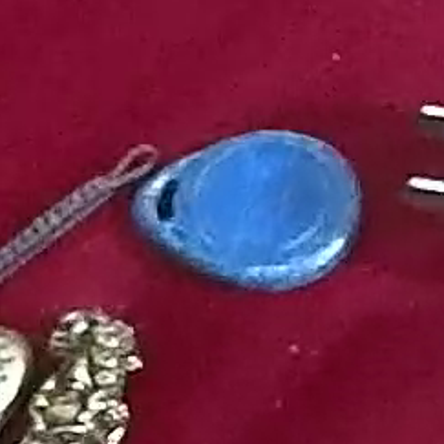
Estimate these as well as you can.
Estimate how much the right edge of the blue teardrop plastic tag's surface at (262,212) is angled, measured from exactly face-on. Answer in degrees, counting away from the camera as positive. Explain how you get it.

Normal (right, down, forward): [-0.12, -0.53, -0.84]
Result: -6

